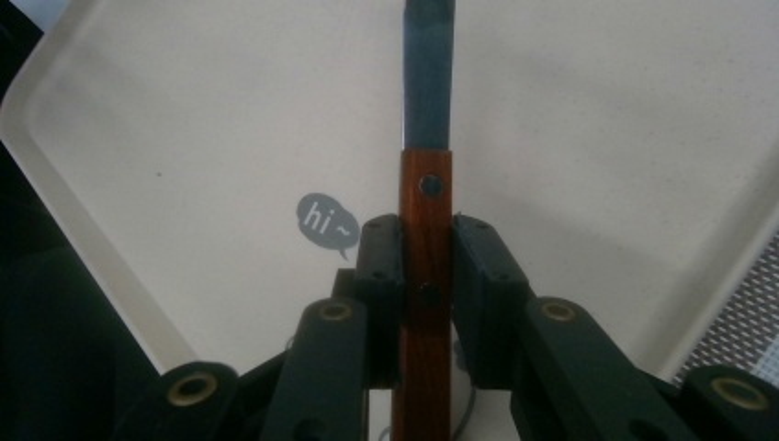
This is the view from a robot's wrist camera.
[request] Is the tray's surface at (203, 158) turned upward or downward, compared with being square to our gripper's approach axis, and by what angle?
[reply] 34 deg upward
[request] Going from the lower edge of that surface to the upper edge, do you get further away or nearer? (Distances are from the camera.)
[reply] further away
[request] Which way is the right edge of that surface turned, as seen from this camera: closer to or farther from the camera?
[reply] closer to the camera
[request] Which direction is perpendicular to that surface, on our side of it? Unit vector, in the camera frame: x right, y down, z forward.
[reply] (-0.37, -0.25, -0.89)
